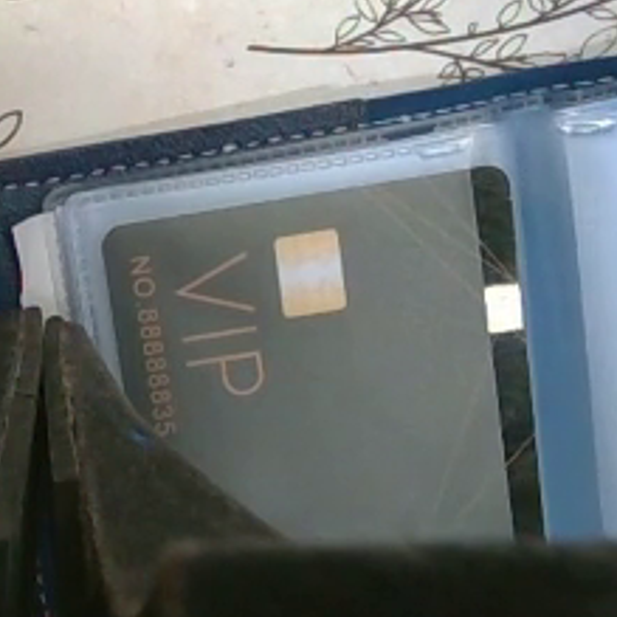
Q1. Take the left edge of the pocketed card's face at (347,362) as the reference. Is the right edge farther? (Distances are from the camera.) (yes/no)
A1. yes

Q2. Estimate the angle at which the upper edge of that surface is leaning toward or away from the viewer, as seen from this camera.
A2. toward by 14 deg

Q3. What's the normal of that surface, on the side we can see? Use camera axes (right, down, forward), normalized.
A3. [0.24, 0.19, -0.95]

